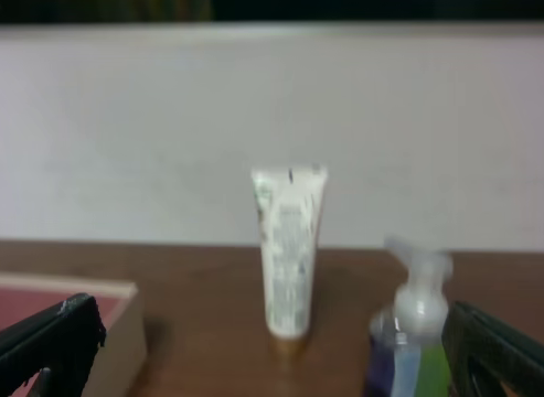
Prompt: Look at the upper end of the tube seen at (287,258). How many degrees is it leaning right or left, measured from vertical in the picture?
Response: left by 1°

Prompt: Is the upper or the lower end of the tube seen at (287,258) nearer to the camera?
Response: upper

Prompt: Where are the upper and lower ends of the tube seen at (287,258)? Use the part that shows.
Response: (286,167) and (288,357)

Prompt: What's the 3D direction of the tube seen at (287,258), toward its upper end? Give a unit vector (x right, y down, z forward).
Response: [-0.02, -0.97, -0.26]

